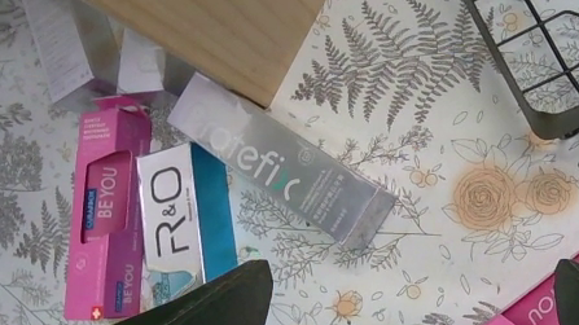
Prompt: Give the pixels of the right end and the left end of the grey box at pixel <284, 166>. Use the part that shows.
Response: <378, 230> and <179, 95>

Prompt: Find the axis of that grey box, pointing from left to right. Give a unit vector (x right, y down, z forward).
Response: x=0.70, y=0.48, z=-0.53

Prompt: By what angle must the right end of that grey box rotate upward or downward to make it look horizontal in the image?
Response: turn it 34° up

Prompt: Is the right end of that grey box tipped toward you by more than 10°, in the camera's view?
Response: yes

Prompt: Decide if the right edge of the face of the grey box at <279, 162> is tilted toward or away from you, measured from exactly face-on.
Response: toward

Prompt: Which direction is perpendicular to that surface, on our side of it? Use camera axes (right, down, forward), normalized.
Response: x=-0.49, y=-0.21, z=-0.85

